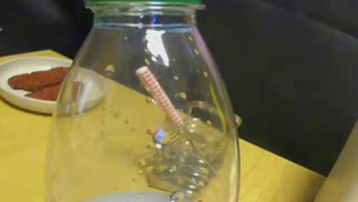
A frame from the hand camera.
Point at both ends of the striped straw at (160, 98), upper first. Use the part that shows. (139, 68) and (182, 128)
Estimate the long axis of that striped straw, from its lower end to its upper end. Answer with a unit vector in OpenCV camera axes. (-0.52, -0.85, -0.09)
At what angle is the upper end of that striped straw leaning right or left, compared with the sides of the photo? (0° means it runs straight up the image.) left by 35 deg
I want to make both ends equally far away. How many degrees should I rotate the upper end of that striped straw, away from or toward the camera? turn it away from the camera by 3 deg
